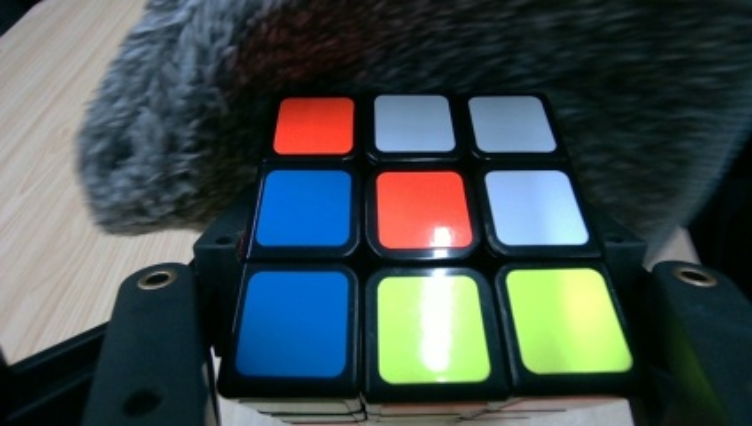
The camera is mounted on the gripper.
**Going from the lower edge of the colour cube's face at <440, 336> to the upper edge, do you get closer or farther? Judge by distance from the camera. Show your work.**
Normal (right, down, forward): x=-0.01, y=-0.52, z=-0.86
Result: farther

